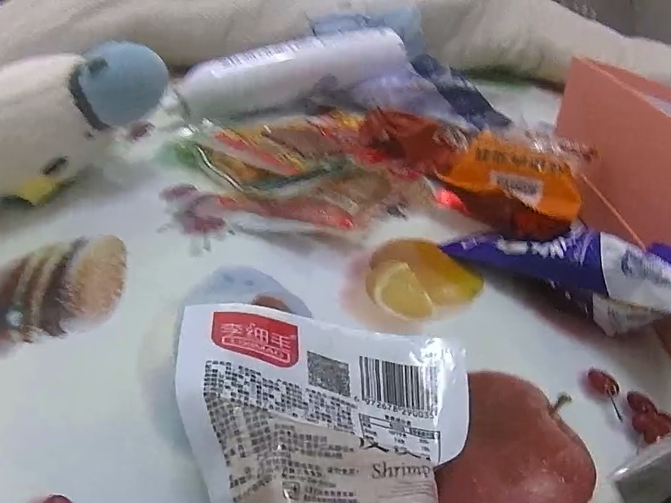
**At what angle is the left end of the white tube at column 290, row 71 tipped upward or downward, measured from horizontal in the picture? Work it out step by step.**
Ends: left column 179, row 106; right column 404, row 47
Result: 15 deg down

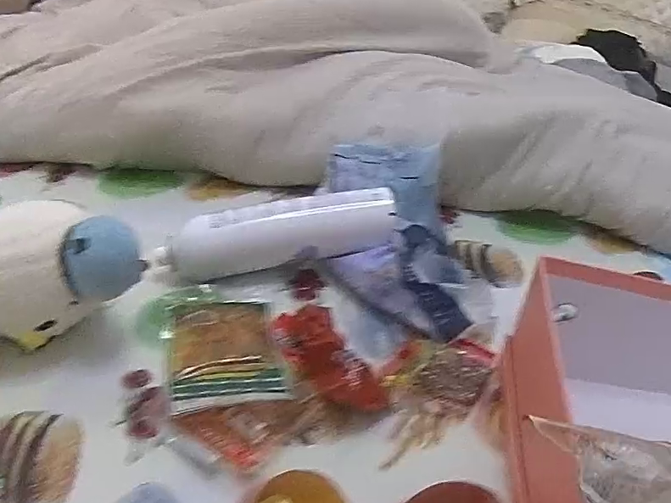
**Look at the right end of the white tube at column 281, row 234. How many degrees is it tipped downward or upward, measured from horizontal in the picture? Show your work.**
Ends: right column 398, row 215; left column 167, row 259
Result: 11 deg up

